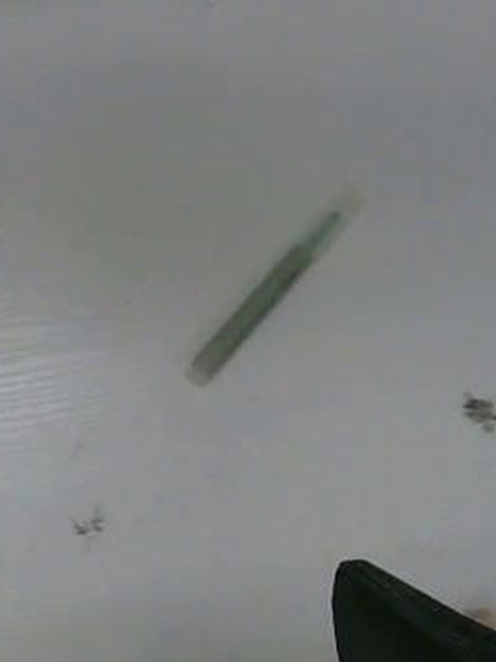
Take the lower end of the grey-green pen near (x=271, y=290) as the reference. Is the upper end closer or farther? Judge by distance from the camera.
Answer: farther
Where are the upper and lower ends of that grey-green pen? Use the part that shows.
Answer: (x=358, y=193) and (x=190, y=379)
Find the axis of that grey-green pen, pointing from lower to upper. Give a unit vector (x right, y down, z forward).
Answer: (0.63, -0.70, 0.35)
